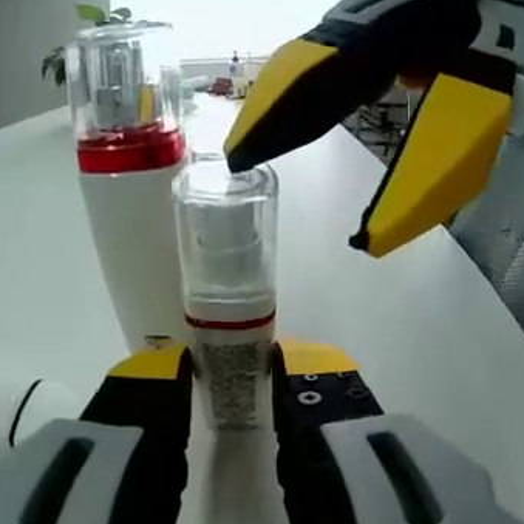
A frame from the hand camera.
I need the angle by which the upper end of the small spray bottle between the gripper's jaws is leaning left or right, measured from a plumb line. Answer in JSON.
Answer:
{"direction": "left", "degrees": 1}
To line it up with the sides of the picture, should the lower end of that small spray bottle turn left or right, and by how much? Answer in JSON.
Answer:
{"turn": "left", "degrees": 3}
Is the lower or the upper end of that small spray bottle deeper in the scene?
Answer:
The lower end
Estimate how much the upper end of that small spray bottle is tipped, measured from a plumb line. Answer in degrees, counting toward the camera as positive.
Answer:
-6
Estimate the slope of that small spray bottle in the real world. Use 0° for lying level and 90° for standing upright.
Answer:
84 degrees
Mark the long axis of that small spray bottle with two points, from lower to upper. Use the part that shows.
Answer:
[236, 429] and [223, 156]
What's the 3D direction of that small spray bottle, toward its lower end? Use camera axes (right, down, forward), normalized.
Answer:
[0.00, 0.87, 0.50]
